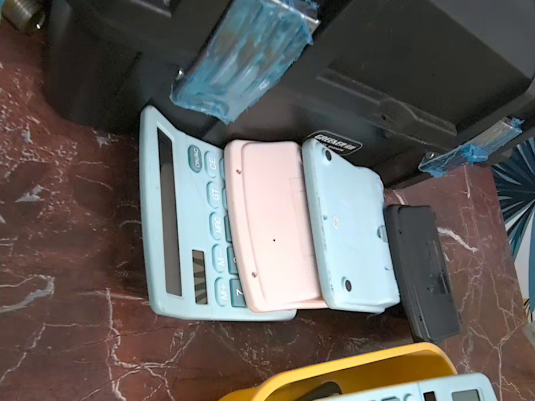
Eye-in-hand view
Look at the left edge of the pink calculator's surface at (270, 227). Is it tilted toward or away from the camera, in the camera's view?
Toward.

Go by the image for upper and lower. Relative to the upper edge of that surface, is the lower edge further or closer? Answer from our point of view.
Closer.

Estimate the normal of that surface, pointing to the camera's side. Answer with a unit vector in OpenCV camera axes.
(0.27, -0.37, -0.89)

